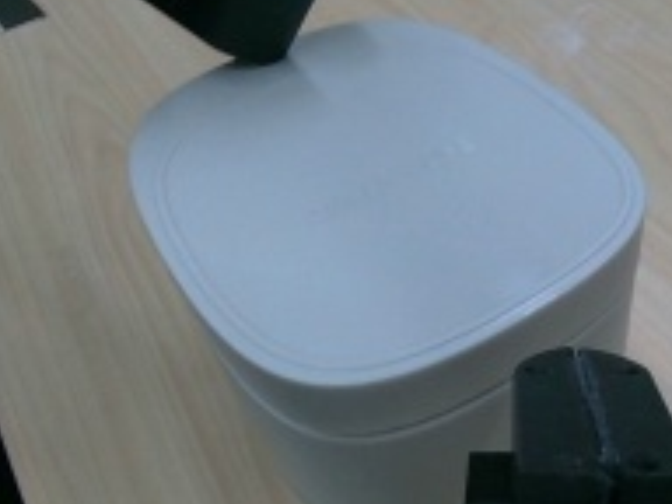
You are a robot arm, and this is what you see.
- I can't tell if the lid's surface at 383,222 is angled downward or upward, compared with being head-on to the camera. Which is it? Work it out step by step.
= Normal (right, down, forward): [-0.19, -0.70, -0.69]
Result: Up
